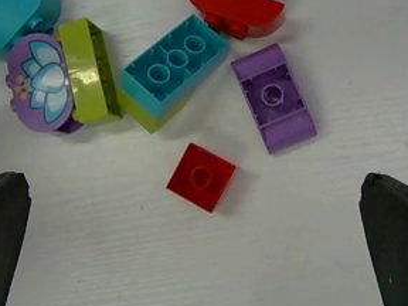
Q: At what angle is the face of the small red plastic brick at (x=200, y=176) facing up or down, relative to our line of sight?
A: 0°
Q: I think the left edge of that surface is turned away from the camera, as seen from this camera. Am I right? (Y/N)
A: Y
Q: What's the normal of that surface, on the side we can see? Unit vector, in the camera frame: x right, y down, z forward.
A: (-0.14, -0.05, -0.99)
